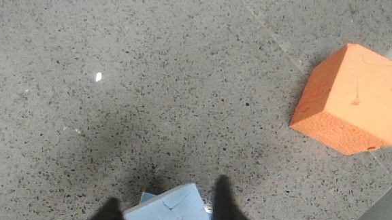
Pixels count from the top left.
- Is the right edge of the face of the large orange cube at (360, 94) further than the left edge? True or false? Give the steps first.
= Normal (right, down, forward): (0.16, -0.27, -0.95)
Result: true
